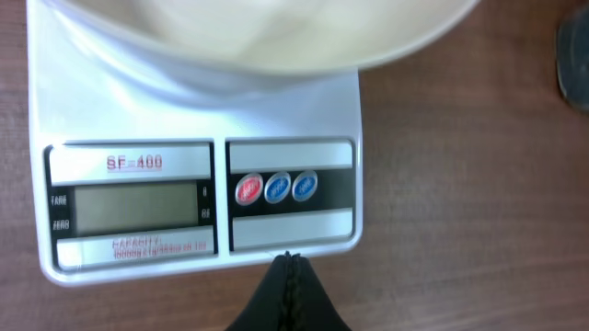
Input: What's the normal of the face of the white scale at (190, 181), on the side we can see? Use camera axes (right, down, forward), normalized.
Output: [0.28, 0.05, -0.96]
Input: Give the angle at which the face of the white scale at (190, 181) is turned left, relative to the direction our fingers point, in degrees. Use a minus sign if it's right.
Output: -18
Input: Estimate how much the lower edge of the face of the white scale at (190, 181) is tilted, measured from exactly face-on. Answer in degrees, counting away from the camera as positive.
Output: 6
